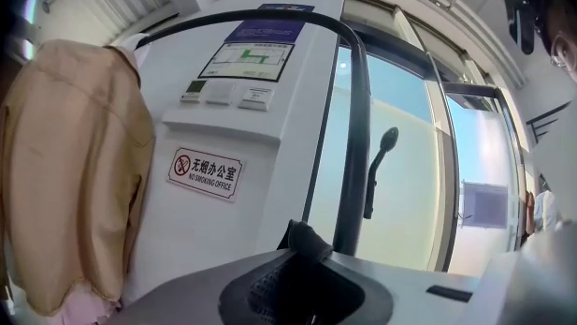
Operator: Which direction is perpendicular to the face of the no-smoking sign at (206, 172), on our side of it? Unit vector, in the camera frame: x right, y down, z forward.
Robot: [-0.04, -0.28, -0.96]
